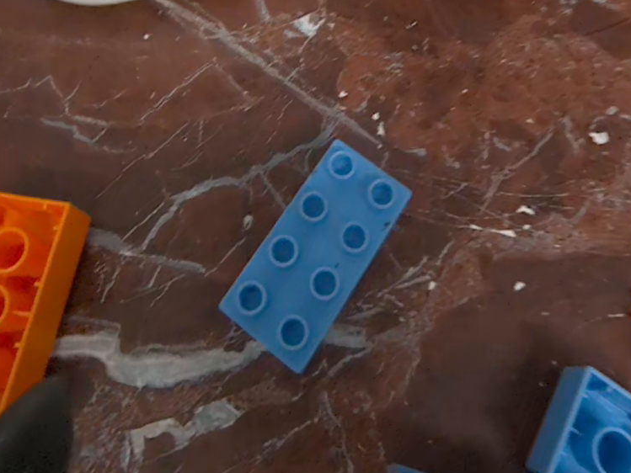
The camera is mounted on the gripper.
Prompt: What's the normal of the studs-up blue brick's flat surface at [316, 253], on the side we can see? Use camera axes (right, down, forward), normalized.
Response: [-0.02, -0.19, -0.98]

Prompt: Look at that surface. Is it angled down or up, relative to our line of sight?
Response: up

